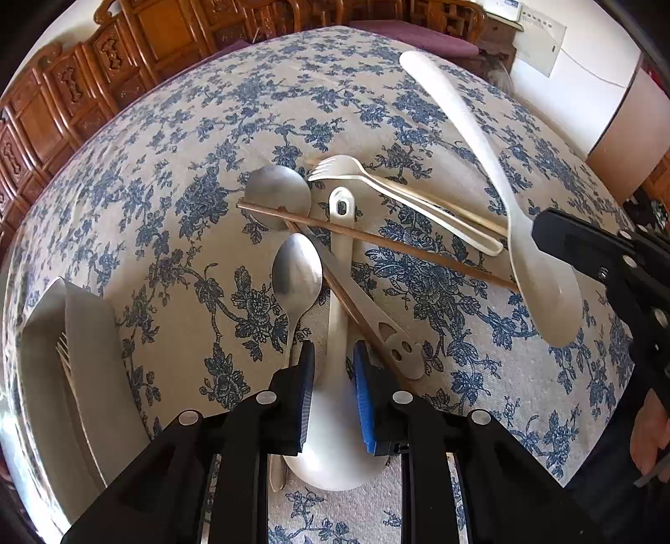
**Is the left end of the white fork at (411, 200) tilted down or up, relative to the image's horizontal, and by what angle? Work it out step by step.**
Ends: left (317, 156); right (499, 255)
Result: up by 28 degrees

